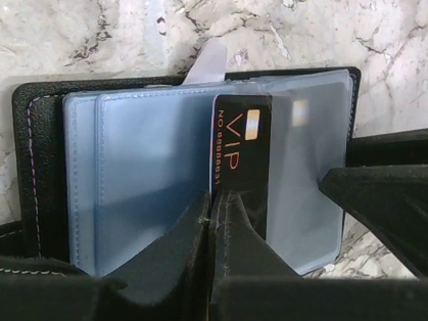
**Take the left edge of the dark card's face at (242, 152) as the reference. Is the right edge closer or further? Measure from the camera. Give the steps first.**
Normal (right, down, forward): [0.66, 0.22, -0.72]
Result: further

